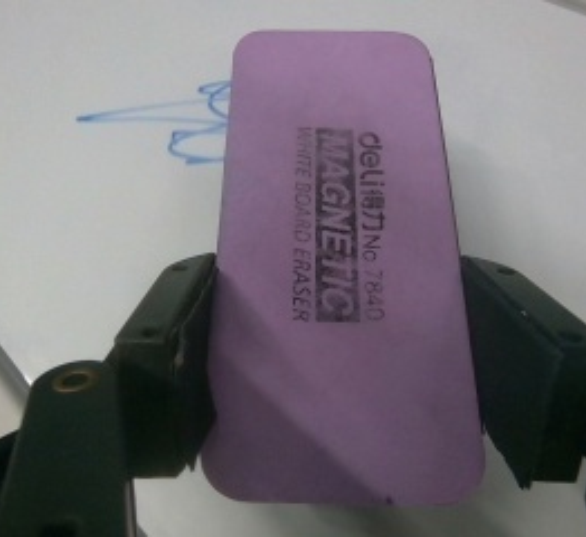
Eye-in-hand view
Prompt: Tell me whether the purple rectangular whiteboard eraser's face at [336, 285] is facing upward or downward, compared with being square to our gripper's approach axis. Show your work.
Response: Normal (right, down, forward): [-0.02, -0.33, -0.94]
Fingers: [-0.01, -0.31, 0.95]
Result: Up

